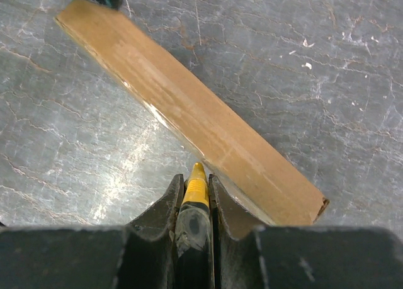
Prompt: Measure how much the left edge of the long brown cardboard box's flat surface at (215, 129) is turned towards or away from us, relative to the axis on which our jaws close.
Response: 8 deg towards us

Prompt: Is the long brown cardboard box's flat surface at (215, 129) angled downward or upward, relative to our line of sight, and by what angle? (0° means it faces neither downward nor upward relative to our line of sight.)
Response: 18 deg upward

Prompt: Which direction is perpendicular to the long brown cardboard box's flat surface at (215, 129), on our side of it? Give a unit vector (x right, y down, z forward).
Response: (0.15, -0.24, -0.96)

